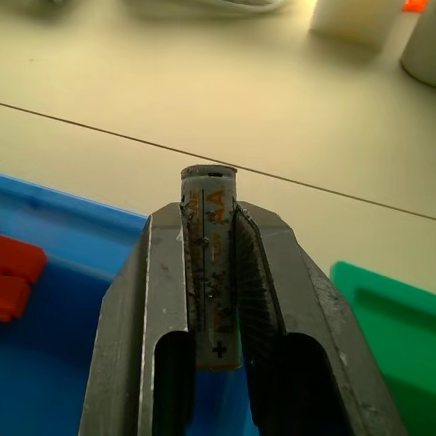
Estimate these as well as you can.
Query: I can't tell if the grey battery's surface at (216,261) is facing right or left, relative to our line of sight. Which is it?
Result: right
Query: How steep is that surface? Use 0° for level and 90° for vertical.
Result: 20°
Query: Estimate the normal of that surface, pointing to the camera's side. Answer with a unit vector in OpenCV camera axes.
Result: (0.17, -0.21, -0.96)
